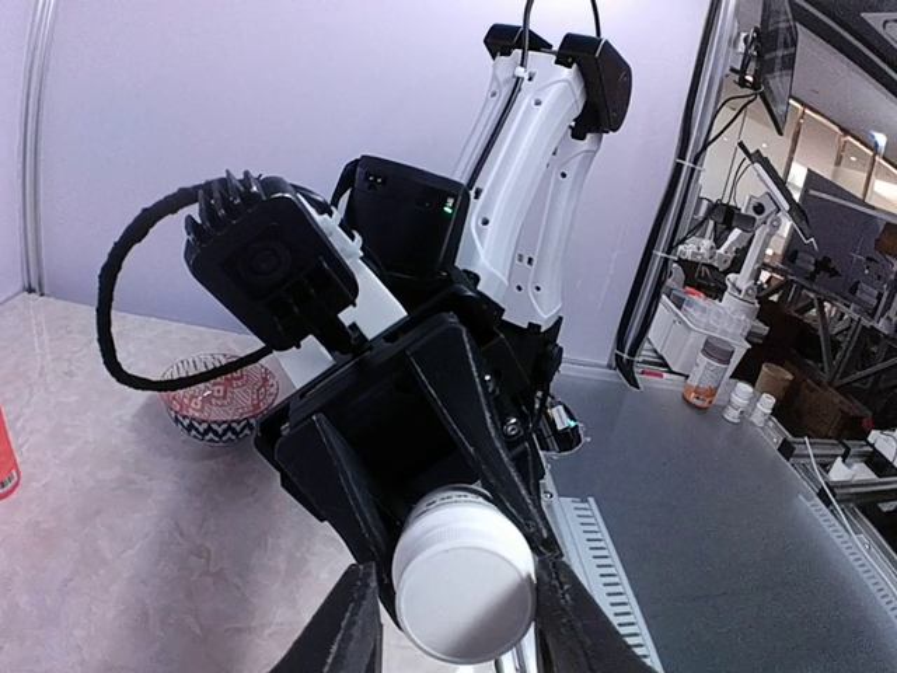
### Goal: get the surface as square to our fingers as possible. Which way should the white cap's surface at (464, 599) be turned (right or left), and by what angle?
turn it 4 degrees left

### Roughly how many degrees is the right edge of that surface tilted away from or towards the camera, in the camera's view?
5 degrees away

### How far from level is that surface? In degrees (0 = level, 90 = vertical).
56 degrees

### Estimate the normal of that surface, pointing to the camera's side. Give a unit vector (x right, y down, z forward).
(0.04, -0.17, -0.98)

